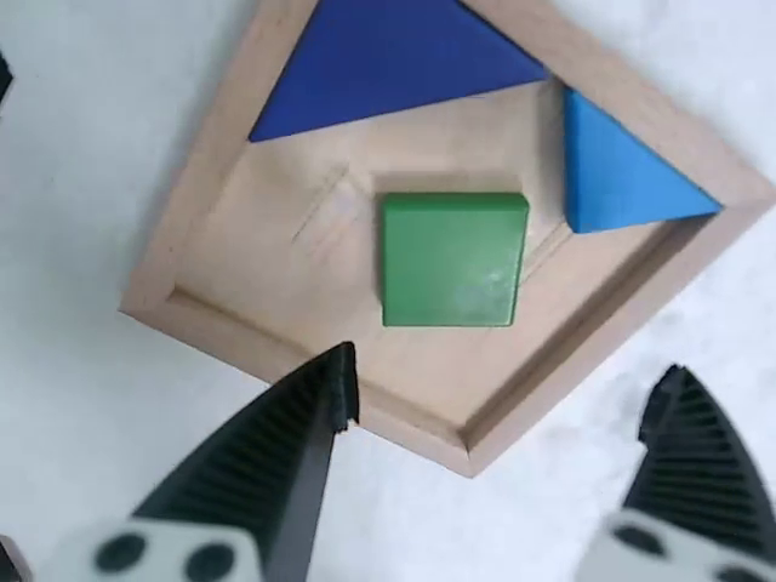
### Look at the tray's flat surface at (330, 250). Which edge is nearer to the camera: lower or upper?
The upper edge.

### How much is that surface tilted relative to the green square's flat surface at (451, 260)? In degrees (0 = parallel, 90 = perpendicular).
3°.

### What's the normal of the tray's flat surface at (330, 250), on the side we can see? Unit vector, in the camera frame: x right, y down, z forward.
x=-0.06, y=0.49, z=-0.87

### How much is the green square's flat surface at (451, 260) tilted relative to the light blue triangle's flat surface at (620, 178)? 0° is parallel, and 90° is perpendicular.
6°.

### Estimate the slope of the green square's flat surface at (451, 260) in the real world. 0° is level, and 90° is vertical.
3°.

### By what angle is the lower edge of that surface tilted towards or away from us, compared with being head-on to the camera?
29° away from us.

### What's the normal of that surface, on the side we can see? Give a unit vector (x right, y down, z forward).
x=-0.04, y=0.53, z=-0.85

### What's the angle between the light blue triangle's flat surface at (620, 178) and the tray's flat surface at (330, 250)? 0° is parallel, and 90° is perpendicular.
4°.

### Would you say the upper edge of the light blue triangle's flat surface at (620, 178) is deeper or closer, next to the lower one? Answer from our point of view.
Closer.

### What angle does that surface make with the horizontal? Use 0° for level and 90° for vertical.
4°.

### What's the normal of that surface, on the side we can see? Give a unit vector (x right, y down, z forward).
x=-0.02, y=0.44, z=-0.90

